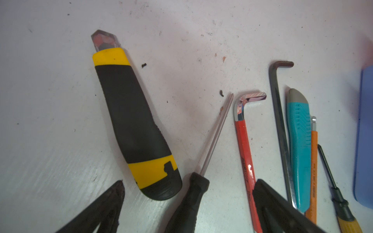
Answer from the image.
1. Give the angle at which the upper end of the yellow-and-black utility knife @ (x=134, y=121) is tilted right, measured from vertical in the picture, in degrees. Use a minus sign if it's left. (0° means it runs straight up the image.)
-21
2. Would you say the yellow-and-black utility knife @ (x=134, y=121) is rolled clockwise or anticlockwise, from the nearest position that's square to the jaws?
Anticlockwise
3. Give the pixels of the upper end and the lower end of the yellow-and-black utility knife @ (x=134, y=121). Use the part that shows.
(x=98, y=30) and (x=165, y=201)
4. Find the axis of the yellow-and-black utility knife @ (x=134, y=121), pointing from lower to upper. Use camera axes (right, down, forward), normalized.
x=-0.40, y=-0.92, z=0.02
